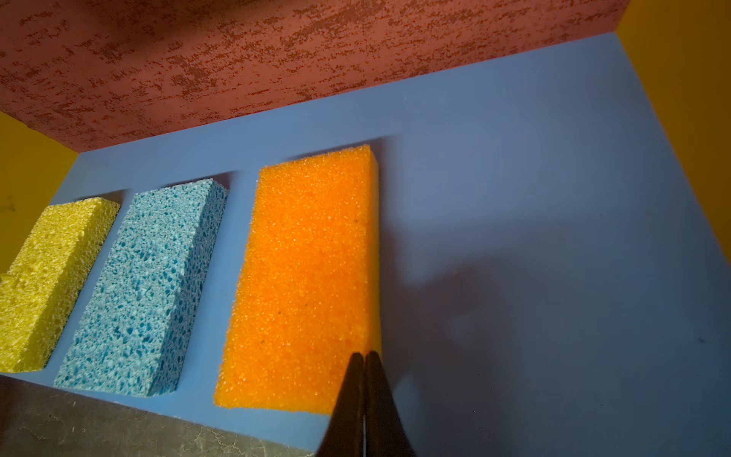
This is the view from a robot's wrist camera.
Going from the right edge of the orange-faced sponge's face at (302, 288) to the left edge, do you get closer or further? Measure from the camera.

further

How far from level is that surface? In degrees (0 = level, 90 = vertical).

1°

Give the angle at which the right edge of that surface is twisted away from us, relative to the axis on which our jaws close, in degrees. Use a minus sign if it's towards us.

-18

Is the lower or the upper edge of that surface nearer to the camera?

the lower edge

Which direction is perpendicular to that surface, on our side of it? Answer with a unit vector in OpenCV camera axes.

[-0.29, -0.41, -0.87]

